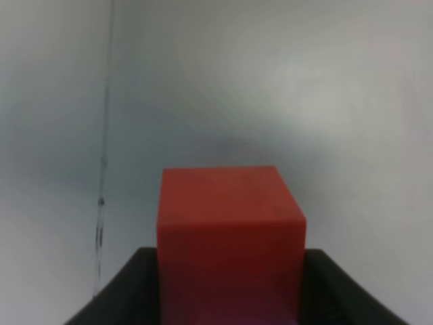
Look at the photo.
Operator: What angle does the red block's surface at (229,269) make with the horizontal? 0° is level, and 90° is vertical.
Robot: 7°
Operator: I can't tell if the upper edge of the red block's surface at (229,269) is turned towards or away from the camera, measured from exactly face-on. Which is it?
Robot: Towards
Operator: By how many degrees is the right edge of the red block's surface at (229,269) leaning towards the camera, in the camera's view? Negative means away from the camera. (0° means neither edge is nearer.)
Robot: -8
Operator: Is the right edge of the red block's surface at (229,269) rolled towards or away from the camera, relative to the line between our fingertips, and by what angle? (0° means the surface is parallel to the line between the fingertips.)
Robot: 6° away
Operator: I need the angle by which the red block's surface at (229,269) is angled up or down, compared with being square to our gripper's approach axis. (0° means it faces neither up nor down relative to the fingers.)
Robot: 7° up
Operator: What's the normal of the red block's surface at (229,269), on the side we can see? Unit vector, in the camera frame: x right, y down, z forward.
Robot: x=0.09, y=0.27, z=-0.96
